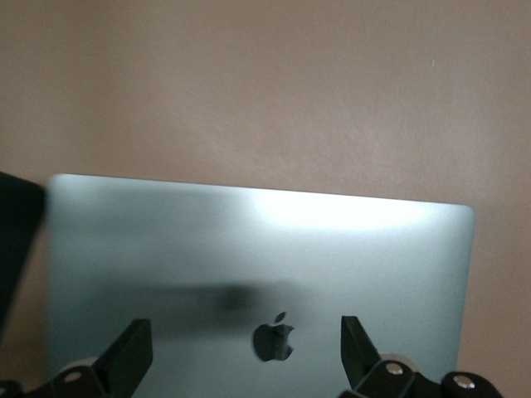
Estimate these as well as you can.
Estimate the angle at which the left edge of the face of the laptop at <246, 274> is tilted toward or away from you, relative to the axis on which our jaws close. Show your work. Normal (right, down, forward): (0.13, 0.06, -0.99)
Line between the fingertips: (1.00, -0.02, -0.01)
Result: toward me by 8°
